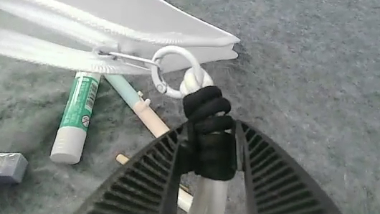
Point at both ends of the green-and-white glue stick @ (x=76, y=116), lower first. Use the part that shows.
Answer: (x=64, y=163) and (x=88, y=71)
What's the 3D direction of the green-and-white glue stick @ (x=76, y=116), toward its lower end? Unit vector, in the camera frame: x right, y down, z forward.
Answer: [0.03, 0.81, -0.59]
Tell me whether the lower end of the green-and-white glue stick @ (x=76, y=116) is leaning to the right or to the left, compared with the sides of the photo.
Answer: To the left.
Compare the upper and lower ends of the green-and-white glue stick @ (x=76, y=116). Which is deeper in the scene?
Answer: The upper end.
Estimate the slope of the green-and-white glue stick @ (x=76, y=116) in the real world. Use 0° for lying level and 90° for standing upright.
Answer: 3°.
